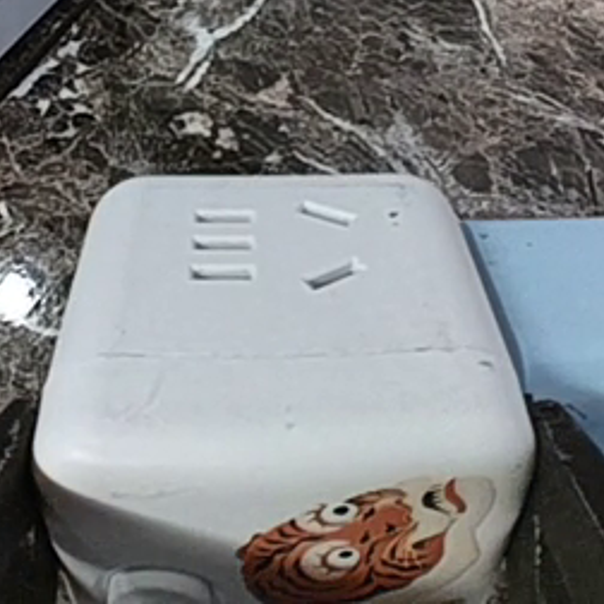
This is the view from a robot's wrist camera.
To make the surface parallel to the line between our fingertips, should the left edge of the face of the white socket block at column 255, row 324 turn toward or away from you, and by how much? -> Turn it away from me by 1°
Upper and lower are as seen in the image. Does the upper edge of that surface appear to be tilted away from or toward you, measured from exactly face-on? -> Away
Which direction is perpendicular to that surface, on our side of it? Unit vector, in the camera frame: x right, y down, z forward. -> (0.02, -0.75, -0.66)
